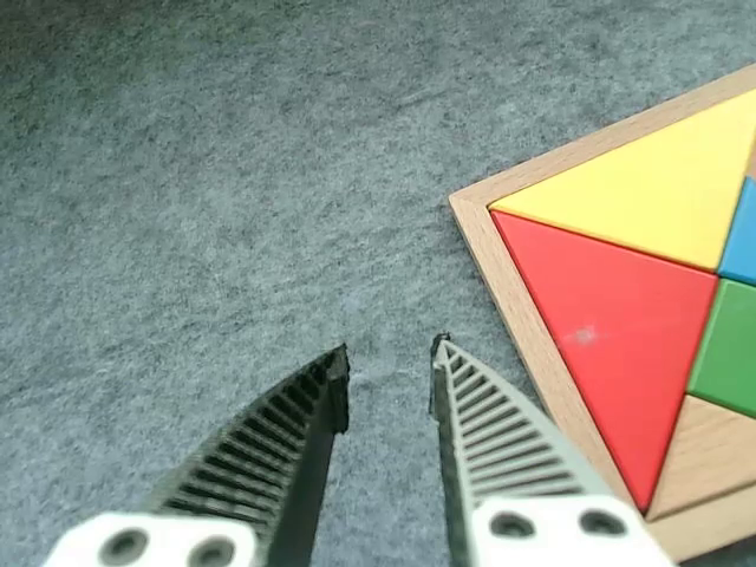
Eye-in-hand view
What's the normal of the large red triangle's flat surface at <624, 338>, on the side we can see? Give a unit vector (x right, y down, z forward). (-0.26, -0.36, -0.90)
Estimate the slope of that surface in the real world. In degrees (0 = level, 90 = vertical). 1 degree
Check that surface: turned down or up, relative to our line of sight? up
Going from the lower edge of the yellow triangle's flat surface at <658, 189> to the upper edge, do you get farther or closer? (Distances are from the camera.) farther
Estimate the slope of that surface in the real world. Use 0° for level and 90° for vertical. 1 degree
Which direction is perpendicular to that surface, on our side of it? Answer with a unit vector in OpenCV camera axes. (-0.25, -0.38, -0.89)
